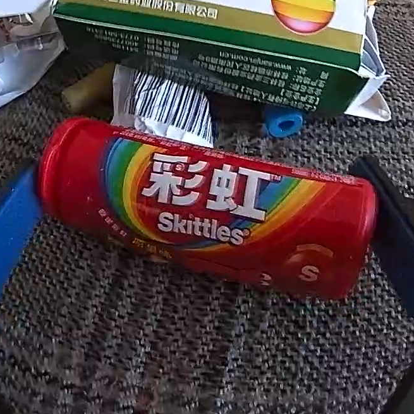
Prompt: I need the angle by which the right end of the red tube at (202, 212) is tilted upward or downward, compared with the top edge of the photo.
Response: Down by 17°.

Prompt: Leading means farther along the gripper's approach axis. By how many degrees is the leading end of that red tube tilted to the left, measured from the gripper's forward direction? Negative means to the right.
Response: 70

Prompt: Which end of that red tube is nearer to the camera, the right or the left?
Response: Right.

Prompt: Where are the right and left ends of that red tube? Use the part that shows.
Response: (367, 252) and (43, 154)

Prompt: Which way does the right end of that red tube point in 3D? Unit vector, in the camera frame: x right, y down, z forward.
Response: x=0.94, y=0.29, z=-0.16

